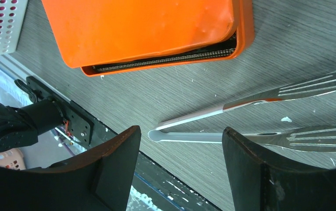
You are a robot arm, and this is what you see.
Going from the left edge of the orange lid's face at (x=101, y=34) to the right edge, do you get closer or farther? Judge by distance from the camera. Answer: Closer.
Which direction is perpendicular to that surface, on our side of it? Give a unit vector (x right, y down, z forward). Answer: x=-0.49, y=0.35, z=-0.80
